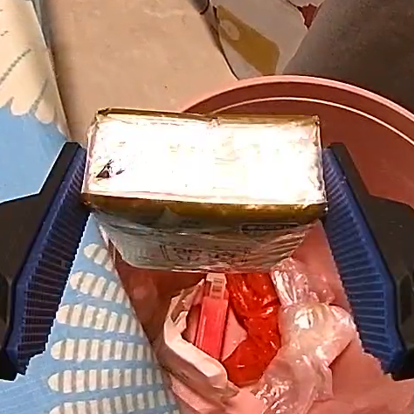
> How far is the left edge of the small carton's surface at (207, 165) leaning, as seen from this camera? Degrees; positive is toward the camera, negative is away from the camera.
2
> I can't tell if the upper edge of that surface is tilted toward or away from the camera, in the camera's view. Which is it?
away
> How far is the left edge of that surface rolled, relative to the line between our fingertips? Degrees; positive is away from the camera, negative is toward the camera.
-1
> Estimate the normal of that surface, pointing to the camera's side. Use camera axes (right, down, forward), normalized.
(0.03, -0.39, -0.92)
